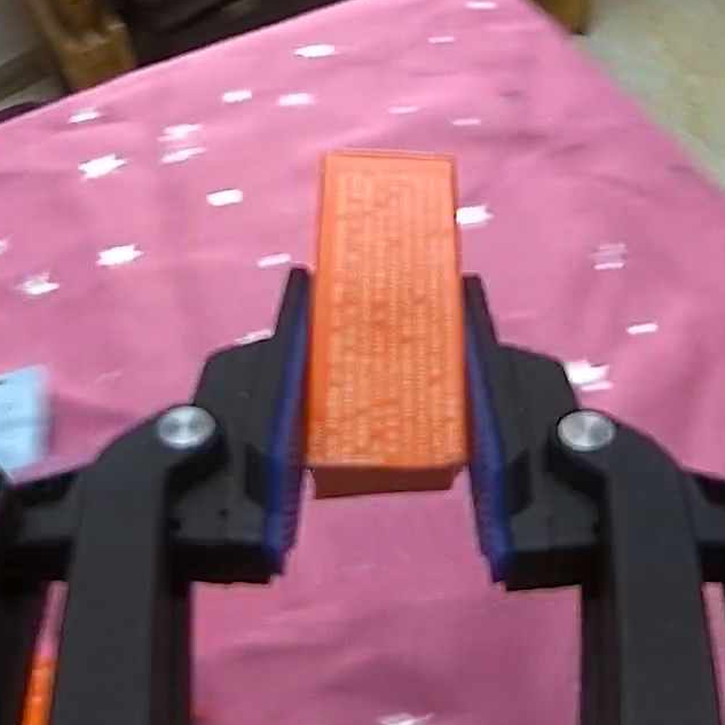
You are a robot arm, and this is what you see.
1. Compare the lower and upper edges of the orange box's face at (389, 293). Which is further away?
Upper.
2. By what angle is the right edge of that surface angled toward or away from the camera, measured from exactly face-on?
Away by 2°.
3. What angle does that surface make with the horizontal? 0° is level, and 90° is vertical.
10°.
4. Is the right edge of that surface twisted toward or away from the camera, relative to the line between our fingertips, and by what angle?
Away by 1°.
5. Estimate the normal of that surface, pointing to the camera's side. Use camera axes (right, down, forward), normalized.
x=0.00, y=-0.31, z=-0.95
